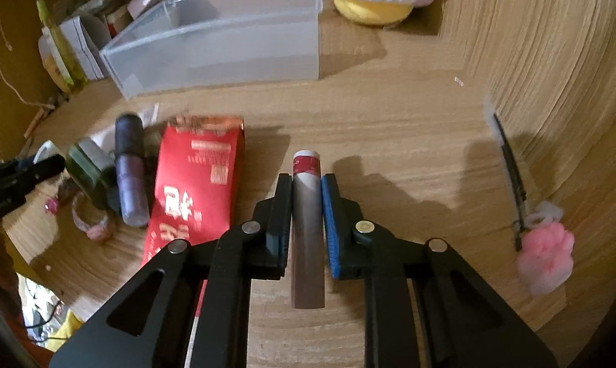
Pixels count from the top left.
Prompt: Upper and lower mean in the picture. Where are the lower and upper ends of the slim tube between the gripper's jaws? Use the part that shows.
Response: (309,309) and (305,149)

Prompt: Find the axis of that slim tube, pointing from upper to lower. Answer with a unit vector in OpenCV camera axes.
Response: [0.03, 0.92, -0.39]

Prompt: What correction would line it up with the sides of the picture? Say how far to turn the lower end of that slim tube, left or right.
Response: turn it 1 degree left

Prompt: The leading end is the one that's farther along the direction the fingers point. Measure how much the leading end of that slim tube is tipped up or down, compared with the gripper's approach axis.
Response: 37 degrees up

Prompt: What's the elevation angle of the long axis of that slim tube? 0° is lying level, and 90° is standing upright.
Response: 6 degrees

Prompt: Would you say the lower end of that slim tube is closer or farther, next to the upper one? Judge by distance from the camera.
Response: closer

